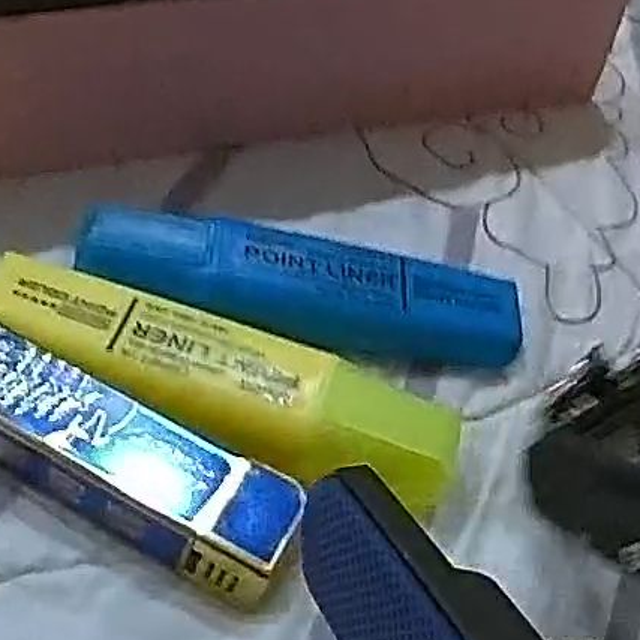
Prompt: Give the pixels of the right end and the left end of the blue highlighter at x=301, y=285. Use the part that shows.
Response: x=523, y=337 and x=77, y=232

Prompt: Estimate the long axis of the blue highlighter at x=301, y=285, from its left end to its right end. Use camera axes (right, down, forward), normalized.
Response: [0.96, 0.23, 0.19]

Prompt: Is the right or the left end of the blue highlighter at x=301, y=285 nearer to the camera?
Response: left

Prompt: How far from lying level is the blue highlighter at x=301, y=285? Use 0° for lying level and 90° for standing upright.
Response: 3°

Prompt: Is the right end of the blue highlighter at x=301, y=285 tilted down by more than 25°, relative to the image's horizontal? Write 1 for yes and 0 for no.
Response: 0

